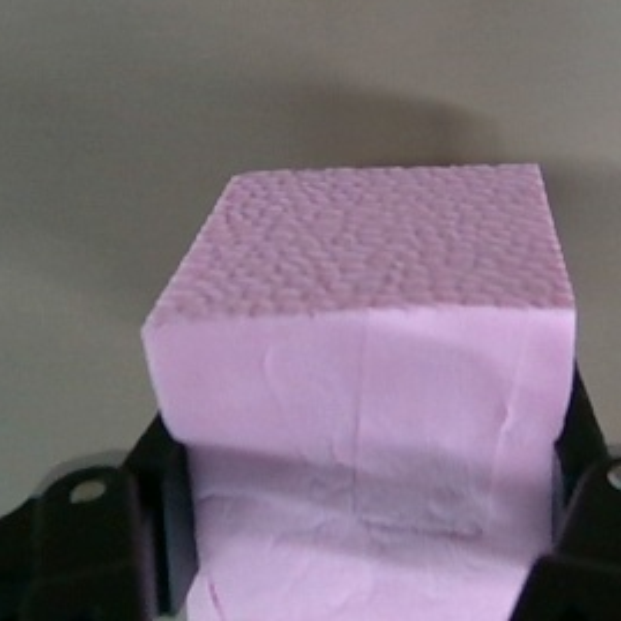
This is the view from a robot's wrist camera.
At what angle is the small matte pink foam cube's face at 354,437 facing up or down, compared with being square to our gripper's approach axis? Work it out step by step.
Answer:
Normal (right, down, forward): [-0.13, 0.44, -0.89]
Fingers: [0.13, -0.37, 0.92]
Result: 5 deg down.
